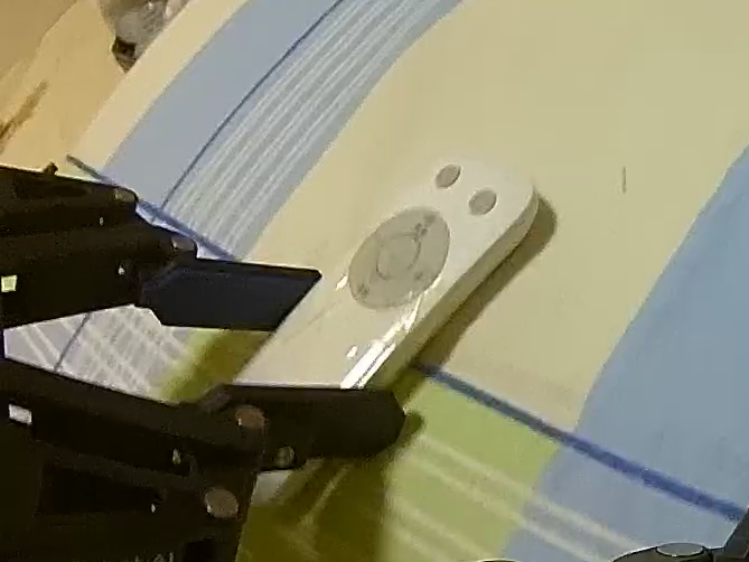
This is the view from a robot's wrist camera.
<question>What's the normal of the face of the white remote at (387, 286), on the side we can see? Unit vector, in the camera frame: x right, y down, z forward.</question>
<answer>x=-0.46, y=-0.53, z=-0.71</answer>
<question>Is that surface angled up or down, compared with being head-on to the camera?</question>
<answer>up</answer>
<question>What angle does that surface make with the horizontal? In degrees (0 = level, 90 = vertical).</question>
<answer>3 degrees</answer>
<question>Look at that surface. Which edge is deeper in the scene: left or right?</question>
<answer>left</answer>
